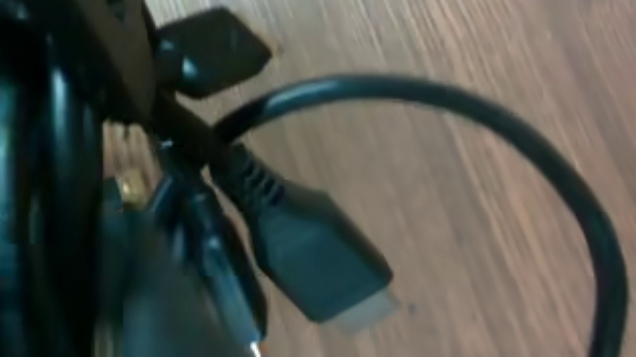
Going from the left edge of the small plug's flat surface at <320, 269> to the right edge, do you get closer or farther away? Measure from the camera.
Farther away.
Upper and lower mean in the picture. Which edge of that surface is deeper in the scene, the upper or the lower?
Lower.
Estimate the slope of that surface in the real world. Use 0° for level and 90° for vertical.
28 degrees.
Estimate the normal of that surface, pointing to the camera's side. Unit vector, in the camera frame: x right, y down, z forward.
[0.31, 0.43, -0.85]
